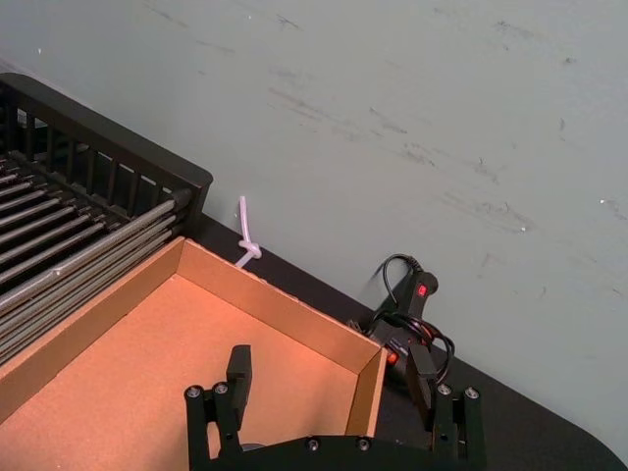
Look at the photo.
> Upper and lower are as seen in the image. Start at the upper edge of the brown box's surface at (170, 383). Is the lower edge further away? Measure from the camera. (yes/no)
No.
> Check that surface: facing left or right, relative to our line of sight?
Right.
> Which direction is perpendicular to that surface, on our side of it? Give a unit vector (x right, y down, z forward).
(0.38, -0.78, -0.50)
